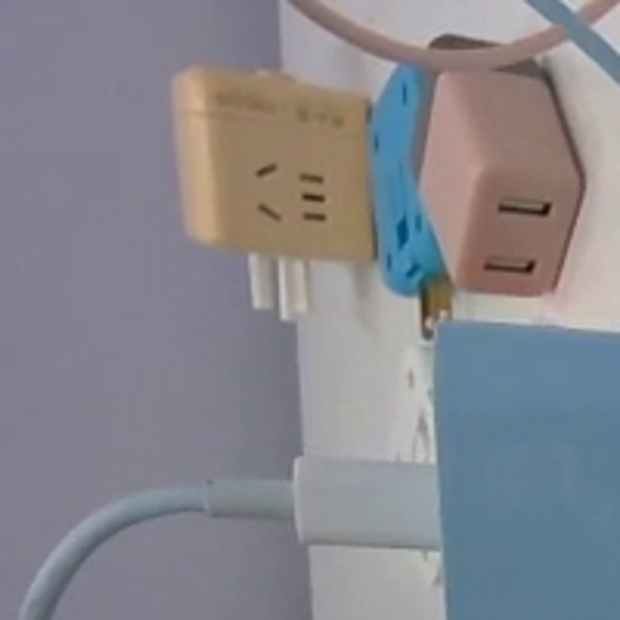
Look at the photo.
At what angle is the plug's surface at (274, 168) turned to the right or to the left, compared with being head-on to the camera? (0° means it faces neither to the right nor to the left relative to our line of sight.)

5 deg to the right

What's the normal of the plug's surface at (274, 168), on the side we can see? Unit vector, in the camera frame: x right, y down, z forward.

(0.10, 0.13, -0.99)

